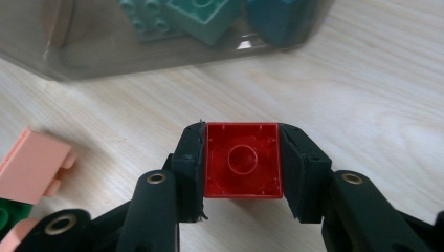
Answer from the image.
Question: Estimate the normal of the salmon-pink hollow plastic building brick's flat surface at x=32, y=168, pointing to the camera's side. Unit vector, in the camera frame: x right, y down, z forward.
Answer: (0.66, 0.06, -0.75)

